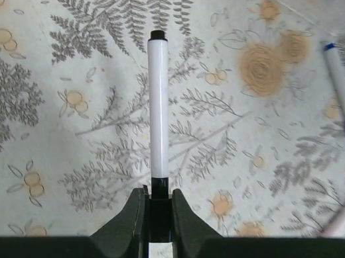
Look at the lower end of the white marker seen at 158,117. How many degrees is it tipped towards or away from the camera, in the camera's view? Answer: Towards by 4 degrees.
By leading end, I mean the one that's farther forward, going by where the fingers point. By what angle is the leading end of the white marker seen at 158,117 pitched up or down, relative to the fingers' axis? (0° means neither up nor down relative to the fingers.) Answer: Up by 44 degrees.
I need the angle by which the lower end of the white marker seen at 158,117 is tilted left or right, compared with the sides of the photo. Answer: Right by 1 degree.
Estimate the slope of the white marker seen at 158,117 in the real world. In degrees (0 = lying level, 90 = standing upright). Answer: 8 degrees.
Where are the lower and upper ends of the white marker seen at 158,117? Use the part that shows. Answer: 159,198 and 157,30
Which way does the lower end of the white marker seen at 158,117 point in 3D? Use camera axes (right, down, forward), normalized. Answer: x=0.01, y=1.00, z=-0.02
